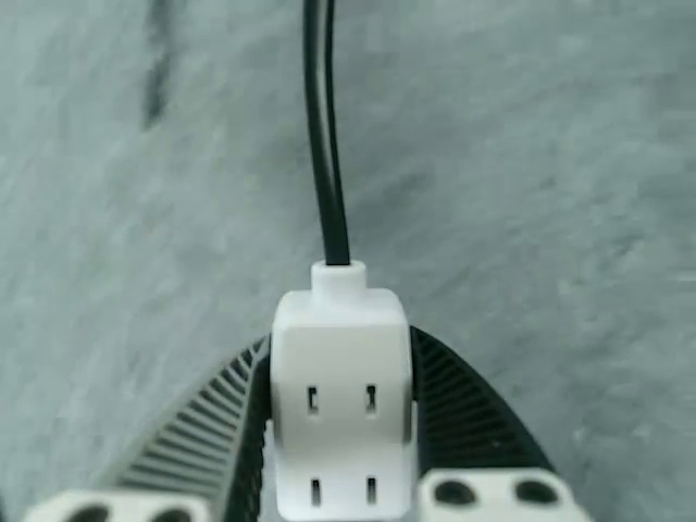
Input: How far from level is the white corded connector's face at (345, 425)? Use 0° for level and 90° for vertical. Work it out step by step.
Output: Normal (right, down, forward): x=0.00, y=0.13, z=-0.99
Up: x=-0.19, y=0.05, z=-0.98
Result: 12 deg.
